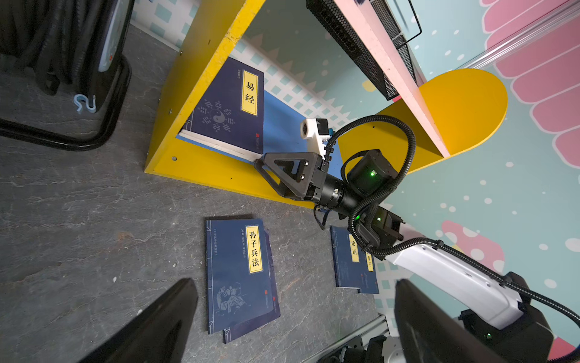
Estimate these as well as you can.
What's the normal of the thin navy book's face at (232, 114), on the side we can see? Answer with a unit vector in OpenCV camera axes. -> [0.61, -0.36, -0.70]
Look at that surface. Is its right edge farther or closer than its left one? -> farther
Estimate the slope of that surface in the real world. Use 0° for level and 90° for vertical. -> 6 degrees
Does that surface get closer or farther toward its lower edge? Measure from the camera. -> closer
